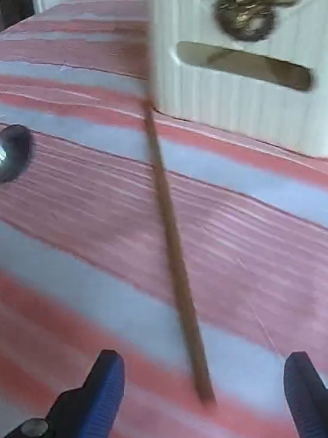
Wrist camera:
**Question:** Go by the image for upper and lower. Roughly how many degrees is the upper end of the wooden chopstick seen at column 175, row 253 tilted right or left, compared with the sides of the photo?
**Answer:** 11 degrees left

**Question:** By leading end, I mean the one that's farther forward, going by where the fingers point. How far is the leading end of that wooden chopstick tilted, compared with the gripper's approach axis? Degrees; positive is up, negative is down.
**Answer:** 40

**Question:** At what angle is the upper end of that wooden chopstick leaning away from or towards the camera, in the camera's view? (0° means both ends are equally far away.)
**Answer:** 44 degrees away

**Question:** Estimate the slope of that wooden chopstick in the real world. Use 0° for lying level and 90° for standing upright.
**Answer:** 0 degrees

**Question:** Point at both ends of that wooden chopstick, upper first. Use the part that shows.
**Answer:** column 146, row 103 and column 207, row 403

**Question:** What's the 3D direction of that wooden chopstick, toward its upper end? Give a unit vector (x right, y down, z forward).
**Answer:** (-0.14, -0.73, 0.67)

